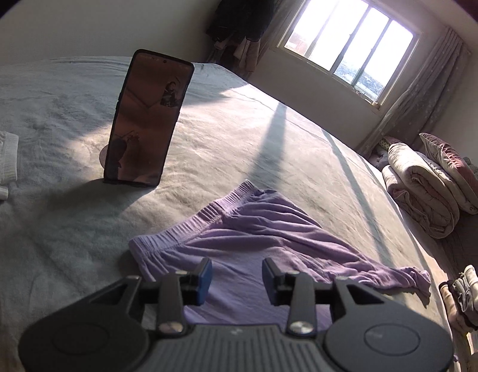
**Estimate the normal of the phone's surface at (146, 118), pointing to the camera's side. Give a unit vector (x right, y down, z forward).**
x=0.46, y=0.40, z=-0.79

